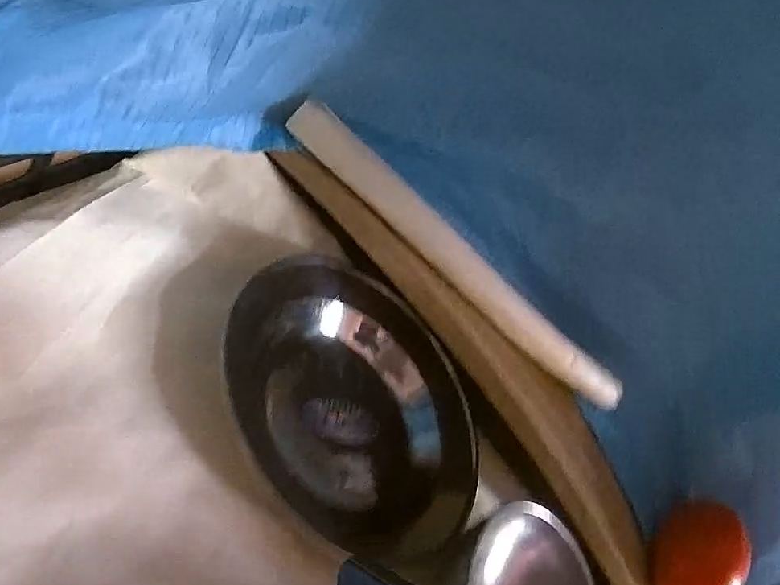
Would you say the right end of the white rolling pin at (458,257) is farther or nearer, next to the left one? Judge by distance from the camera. Farther
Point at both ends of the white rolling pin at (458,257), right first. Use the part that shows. (605,417) and (291,117)
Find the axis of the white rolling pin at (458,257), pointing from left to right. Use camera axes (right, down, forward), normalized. [0.74, 0.63, 0.25]
